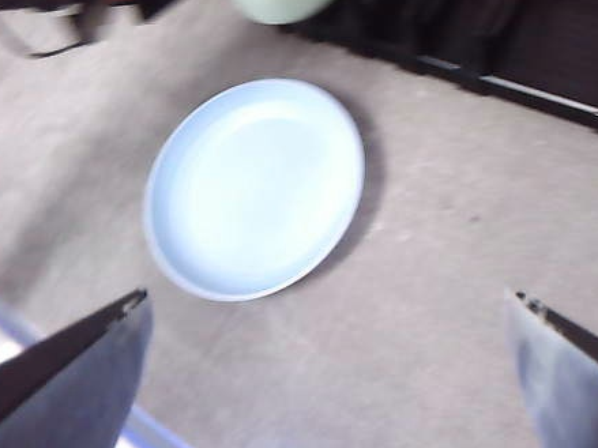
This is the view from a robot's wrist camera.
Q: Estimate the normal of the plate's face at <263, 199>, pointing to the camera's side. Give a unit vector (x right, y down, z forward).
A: x=-0.35, y=-0.30, z=-0.89
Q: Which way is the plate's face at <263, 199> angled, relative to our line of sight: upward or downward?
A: up
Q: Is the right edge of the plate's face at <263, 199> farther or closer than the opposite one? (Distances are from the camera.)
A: closer
